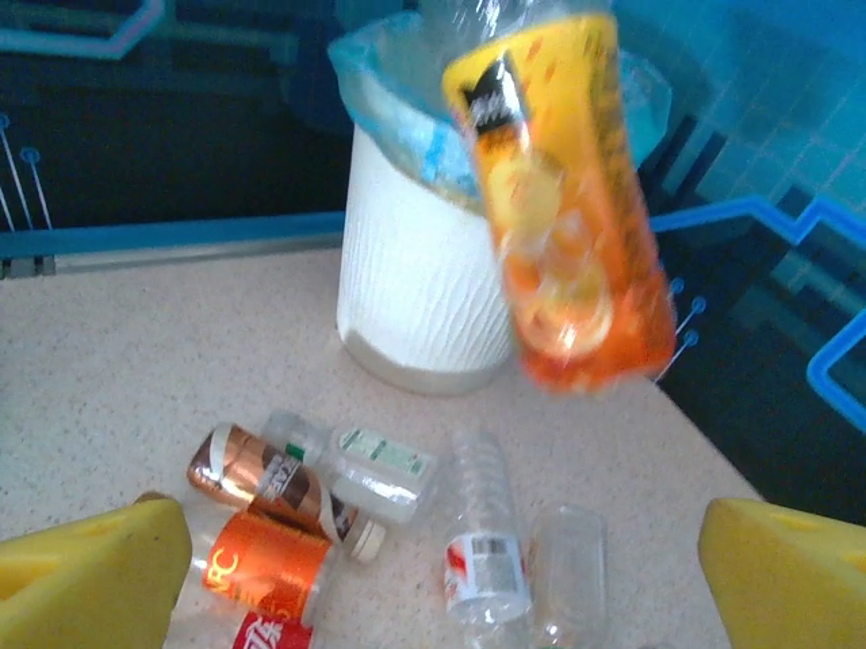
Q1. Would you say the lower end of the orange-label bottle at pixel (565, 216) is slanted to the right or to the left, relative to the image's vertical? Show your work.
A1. Ends: lower (606, 387); upper (520, 31)
Result: right

